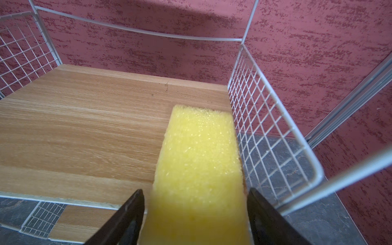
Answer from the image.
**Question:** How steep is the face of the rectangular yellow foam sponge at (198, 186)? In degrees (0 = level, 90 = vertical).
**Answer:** 2 deg

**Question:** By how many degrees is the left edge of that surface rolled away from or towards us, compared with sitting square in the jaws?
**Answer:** towards us by 7 deg

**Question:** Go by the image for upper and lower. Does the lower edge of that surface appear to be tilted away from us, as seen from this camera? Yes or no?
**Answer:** no

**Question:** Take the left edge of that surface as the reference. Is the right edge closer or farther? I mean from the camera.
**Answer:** farther

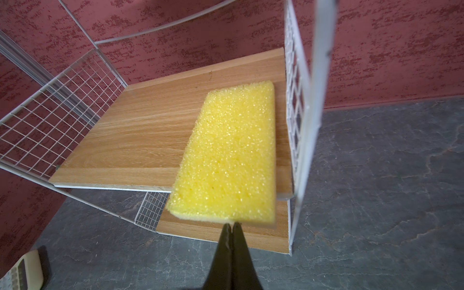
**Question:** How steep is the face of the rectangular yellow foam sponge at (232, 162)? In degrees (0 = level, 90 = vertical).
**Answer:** 2 deg

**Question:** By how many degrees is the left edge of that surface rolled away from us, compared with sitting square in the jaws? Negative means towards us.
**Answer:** 15

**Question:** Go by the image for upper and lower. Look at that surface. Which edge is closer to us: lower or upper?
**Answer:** the lower edge

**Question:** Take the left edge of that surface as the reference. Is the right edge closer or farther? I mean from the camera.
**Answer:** closer

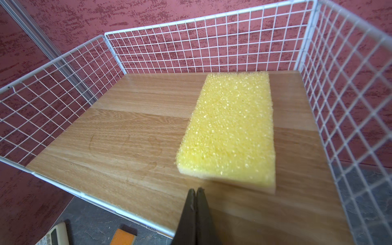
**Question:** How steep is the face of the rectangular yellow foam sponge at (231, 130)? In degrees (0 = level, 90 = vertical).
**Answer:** 3 deg

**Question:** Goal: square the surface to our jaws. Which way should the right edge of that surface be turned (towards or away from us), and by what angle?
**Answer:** turn it away from us by 10 deg

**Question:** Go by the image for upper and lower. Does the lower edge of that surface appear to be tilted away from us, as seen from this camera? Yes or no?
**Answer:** no

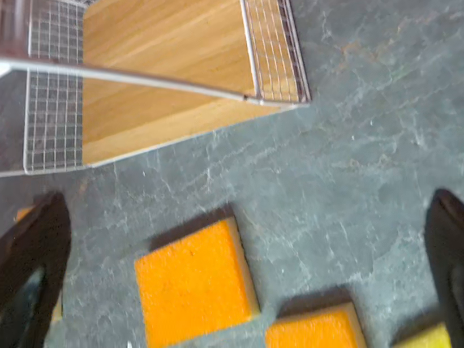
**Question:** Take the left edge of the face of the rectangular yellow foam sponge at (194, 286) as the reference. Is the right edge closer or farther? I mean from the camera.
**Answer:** closer

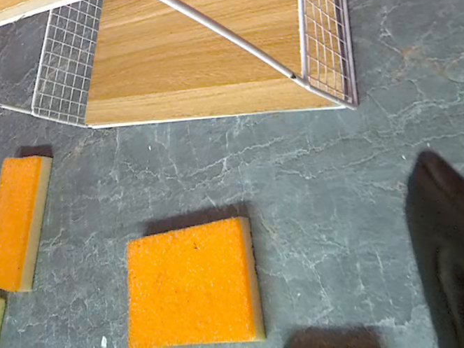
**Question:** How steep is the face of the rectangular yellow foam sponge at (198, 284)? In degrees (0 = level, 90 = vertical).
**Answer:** 0 deg

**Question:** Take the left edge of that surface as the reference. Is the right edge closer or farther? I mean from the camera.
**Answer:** closer

